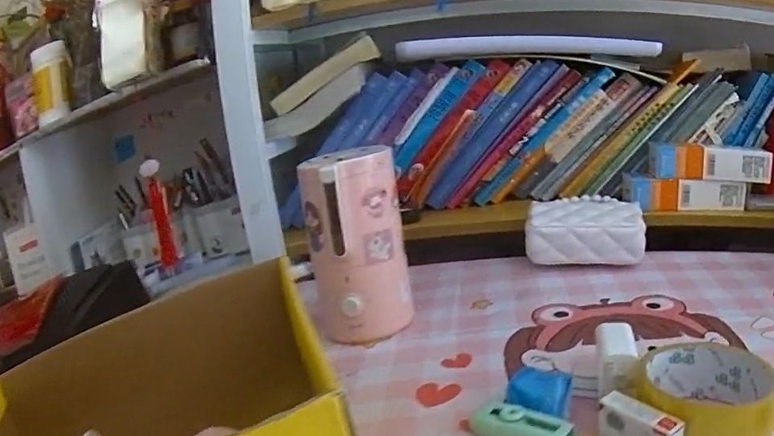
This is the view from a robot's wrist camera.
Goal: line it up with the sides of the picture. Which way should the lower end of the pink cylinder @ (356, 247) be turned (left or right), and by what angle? turn it 7° left
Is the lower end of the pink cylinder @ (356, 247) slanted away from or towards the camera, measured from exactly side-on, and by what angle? 18° away
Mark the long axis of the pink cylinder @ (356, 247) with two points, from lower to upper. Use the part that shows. (369, 344) and (346, 151)
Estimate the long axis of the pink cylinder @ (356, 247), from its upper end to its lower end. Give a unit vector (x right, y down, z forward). [0.11, 0.96, 0.26]
